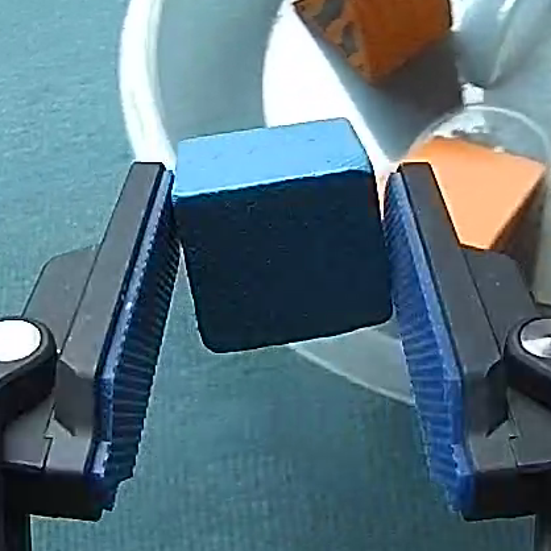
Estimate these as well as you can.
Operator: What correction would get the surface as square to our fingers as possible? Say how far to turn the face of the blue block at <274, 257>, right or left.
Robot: Turn it left by 7°
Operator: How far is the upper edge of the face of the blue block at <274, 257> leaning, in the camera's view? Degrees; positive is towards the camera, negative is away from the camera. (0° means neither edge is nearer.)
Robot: 32
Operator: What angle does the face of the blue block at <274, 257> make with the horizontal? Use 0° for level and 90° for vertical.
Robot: 60°
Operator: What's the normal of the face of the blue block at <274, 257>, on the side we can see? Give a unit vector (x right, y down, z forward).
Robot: [0.10, 0.54, -0.84]
